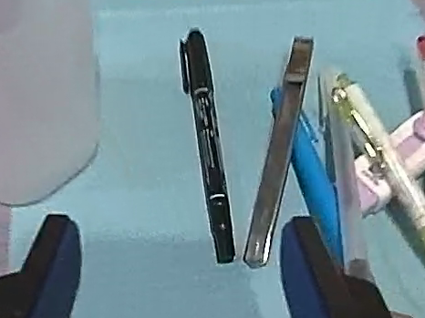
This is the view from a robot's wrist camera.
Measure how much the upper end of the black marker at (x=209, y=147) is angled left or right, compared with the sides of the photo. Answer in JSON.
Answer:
{"direction": "left", "degrees": 9}
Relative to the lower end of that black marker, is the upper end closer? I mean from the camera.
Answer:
no
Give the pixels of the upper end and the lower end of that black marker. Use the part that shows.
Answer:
(x=190, y=29) and (x=227, y=264)
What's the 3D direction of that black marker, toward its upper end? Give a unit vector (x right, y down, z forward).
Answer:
[-0.13, -0.81, 0.57]
